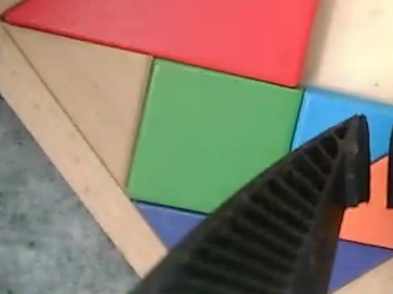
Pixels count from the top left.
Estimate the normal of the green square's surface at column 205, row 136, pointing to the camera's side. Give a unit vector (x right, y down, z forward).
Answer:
[-0.24, 0.28, -0.93]
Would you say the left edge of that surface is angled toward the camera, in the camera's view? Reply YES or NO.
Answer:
NO
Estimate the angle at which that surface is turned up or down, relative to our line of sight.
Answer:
16 deg down
